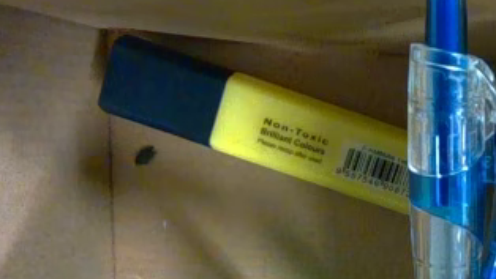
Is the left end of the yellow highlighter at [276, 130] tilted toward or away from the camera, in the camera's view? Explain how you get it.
Ends: left [103, 71]; right [418, 178]
Axis, right to left (right, down, forward): (-0.89, -0.31, 0.34)
Result: away from the camera
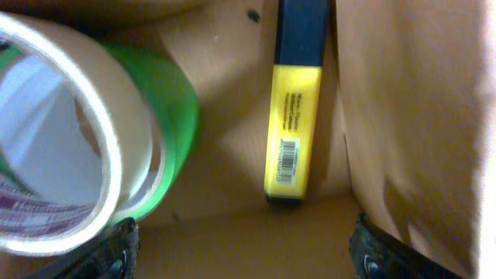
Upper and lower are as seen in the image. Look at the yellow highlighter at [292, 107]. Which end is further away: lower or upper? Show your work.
Ends: lower [282, 205]; upper [303, 0]
Axis, upper to lower (right, down, forward): (-0.05, 0.95, 0.32)
Result: the lower end
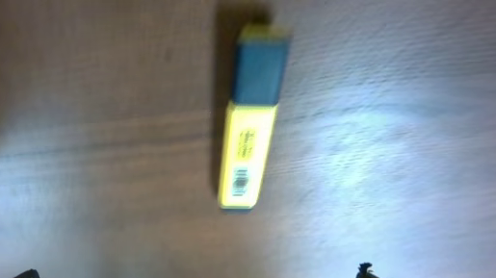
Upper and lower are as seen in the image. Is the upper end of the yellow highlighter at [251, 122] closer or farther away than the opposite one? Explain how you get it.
Ends: upper [265, 25]; lower [237, 211]
Axis, lower to upper (right, down, forward): (0.11, -0.81, -0.58)
Result: closer
